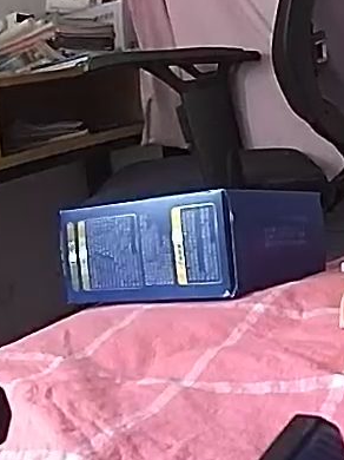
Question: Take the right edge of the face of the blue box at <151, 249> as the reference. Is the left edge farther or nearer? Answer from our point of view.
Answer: Farther

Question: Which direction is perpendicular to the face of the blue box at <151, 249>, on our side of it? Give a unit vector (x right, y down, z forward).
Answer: [-0.64, 0.05, -0.77]

